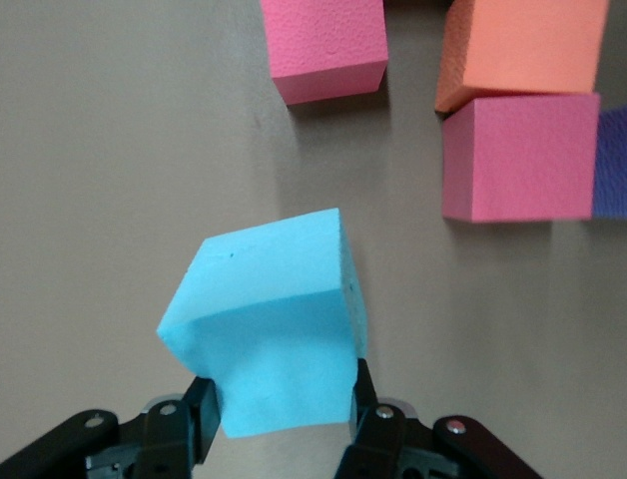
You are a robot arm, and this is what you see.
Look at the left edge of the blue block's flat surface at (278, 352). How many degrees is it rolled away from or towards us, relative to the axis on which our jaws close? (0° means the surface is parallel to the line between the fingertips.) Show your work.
Normal (right, down, forward): [0.04, 0.47, -0.88]
Line between the fingertips: [1.00, -0.02, 0.00]
Result: Towards us by 2°.
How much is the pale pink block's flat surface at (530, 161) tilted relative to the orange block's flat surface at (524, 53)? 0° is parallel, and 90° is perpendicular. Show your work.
Normal (right, down, forward): [-0.07, 0.12, -0.99]
Other normal: [-0.06, 0.12, -0.99]
Result: 1°.
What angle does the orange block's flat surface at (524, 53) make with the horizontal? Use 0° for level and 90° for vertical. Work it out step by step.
Normal (right, down, forward): [-0.06, 0.12, -0.99]
Up: [-0.05, 0.12, -0.99]
Result: 1°.
